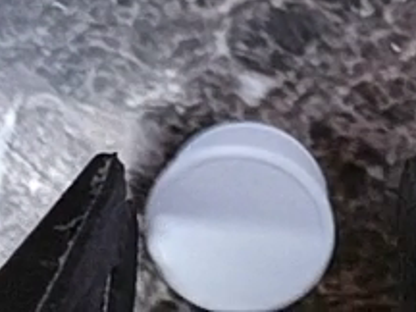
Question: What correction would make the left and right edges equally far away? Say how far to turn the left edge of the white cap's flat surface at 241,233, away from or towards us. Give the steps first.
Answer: Normal (right, down, forward): x=-0.14, y=0.33, z=-0.93
Result: Turn it 5° towards us

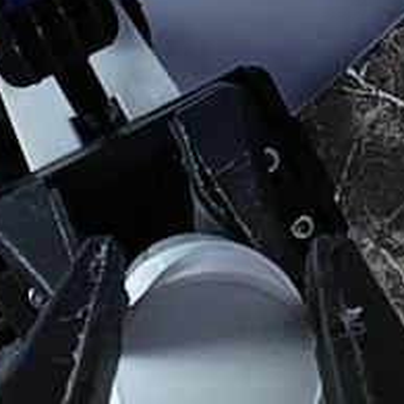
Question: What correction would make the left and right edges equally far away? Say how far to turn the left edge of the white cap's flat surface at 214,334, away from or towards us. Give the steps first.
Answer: Normal (right, down, forward): x=0.06, y=-0.01, z=-1.00
Result: Turn it 4° away from us

